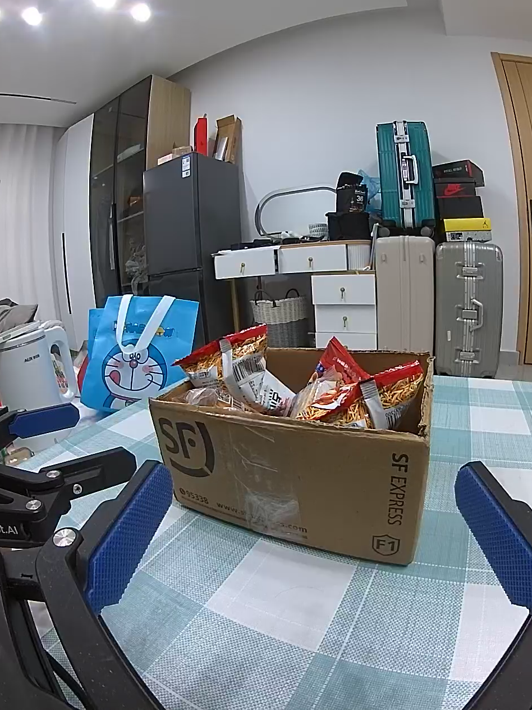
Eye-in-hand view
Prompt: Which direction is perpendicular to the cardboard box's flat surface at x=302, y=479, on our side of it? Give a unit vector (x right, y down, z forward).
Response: [-0.49, 0.28, -0.82]

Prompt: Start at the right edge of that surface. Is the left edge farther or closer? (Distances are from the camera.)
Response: farther

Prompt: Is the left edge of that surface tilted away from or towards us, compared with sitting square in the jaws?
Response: away from us

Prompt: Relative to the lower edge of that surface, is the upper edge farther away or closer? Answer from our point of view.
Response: closer

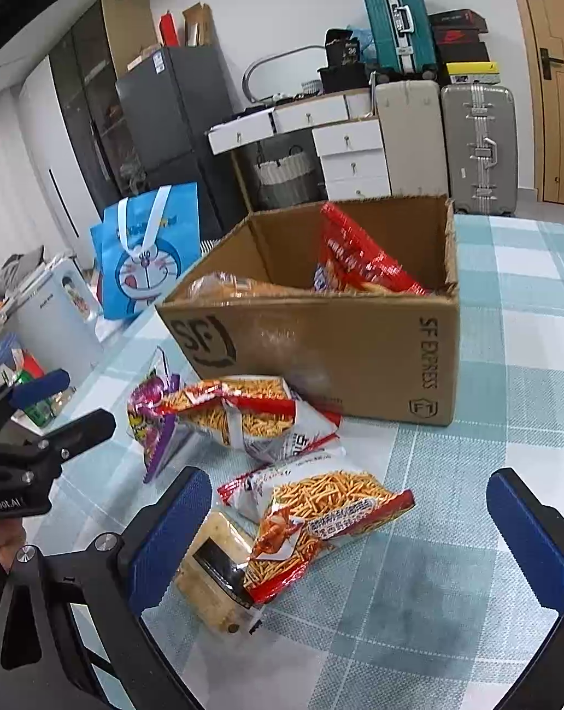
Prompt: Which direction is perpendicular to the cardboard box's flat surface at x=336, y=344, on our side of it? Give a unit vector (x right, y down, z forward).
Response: [-0.39, 0.70, -0.60]

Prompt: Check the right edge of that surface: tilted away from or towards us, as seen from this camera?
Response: towards us

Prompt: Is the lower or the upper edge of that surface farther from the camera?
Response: the lower edge

